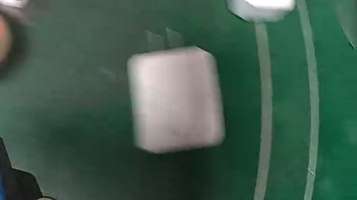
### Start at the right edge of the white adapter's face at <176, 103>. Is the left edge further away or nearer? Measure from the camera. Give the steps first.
Normal (right, down, forward): (0.18, -0.14, -0.97)
Result: nearer

